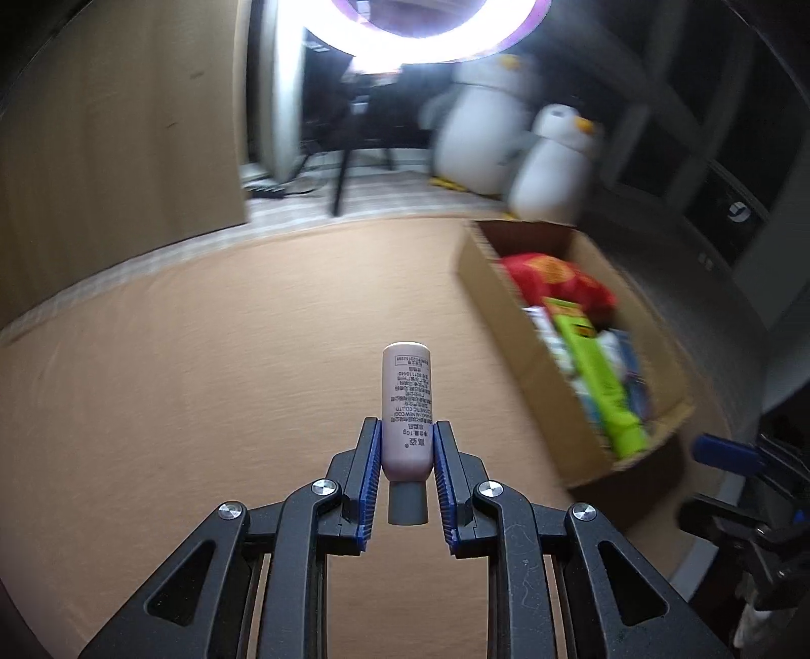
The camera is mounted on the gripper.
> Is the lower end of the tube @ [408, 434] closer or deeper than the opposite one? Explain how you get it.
Ends: lower [407, 524]; upper [409, 342]
Axis, upper to lower (right, down, forward): x=-0.01, y=0.89, z=-0.45
Result: closer
